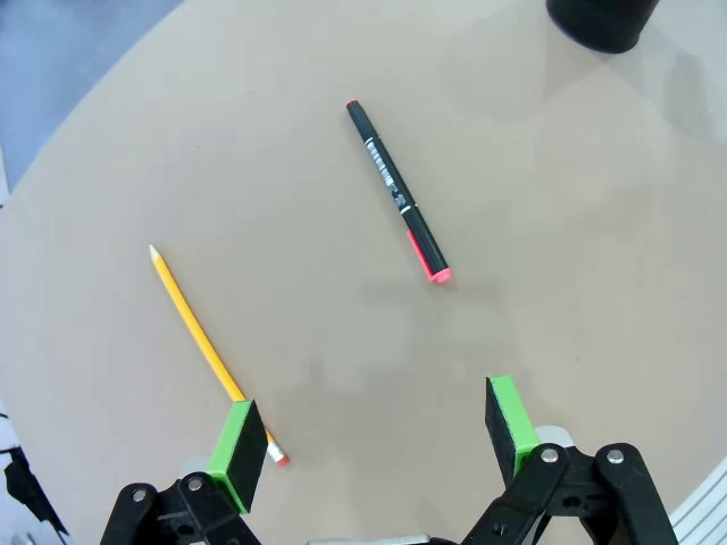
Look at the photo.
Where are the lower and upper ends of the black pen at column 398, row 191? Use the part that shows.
column 443, row 282 and column 351, row 100

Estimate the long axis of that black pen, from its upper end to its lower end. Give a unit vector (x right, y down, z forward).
(0.41, 0.90, -0.17)

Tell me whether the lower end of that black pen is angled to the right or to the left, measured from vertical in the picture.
to the right

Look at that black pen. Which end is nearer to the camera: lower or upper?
the lower end

